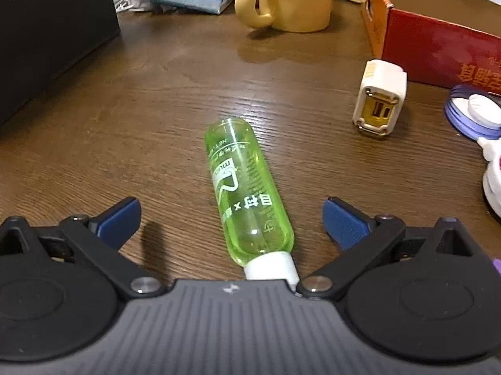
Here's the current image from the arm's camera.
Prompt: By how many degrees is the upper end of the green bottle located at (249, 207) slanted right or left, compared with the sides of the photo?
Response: 16° left.

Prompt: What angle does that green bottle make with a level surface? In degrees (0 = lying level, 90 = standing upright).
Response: 3°.

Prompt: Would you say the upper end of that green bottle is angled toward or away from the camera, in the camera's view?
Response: Away.

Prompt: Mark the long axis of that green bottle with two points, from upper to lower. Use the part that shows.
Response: (224, 119) and (275, 294)

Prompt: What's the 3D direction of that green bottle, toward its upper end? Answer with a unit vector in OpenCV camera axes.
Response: [-0.25, -0.80, 0.55]

